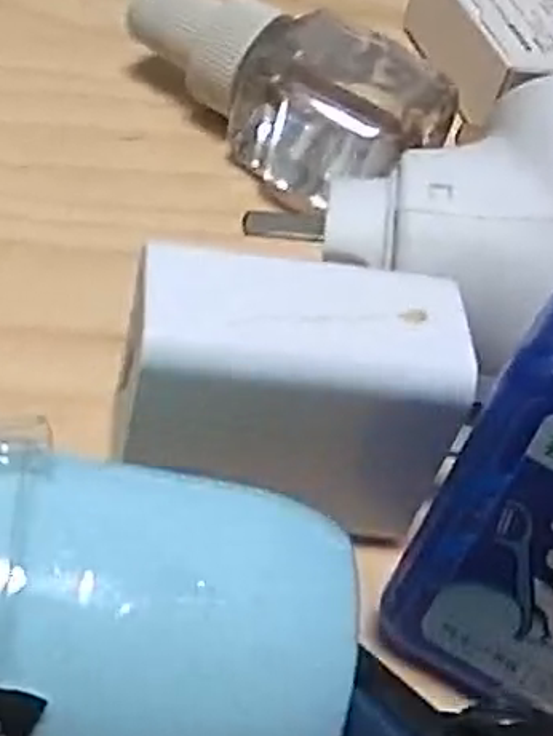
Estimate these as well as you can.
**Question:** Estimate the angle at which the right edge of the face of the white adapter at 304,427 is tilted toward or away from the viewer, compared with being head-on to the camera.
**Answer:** 2 degrees away

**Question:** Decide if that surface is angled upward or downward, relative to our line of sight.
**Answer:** down

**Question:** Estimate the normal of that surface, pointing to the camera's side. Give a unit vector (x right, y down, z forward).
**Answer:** (0.01, 0.68, -0.73)

